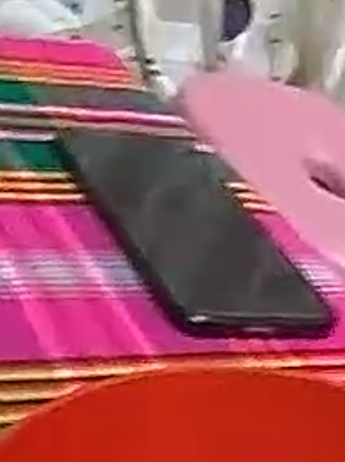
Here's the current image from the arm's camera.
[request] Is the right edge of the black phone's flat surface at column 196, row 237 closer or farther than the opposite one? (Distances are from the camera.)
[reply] Farther
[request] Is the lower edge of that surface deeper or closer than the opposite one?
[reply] Closer
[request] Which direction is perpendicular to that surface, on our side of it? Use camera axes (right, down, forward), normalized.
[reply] [0.27, -0.85, -0.45]
